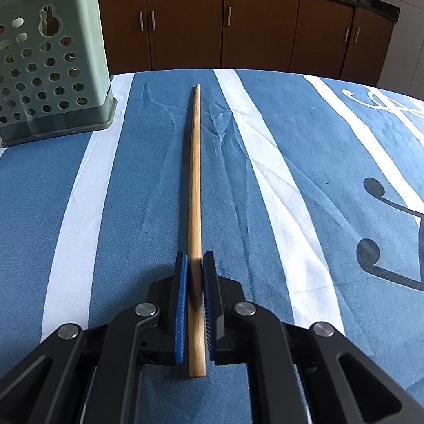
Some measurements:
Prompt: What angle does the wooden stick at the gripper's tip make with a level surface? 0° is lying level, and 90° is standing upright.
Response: 1°

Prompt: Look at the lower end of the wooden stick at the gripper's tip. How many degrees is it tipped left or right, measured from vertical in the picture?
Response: 0°

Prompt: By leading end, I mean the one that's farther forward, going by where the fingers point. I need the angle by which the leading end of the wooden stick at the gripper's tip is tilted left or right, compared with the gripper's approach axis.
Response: 0°

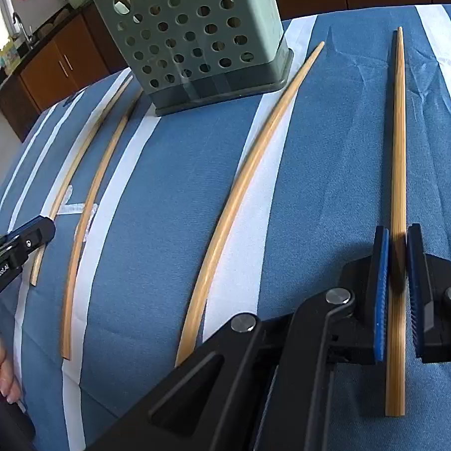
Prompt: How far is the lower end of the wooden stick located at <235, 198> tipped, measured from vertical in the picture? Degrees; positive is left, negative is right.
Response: 23

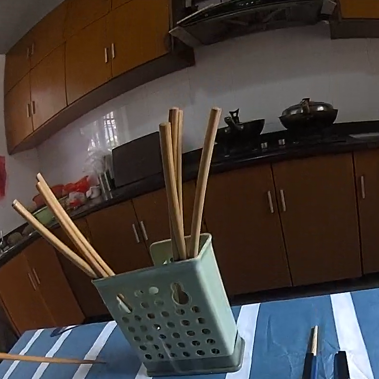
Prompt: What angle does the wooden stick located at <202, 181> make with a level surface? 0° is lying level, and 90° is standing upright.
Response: 66°

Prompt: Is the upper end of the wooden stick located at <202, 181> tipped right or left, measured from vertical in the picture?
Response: right

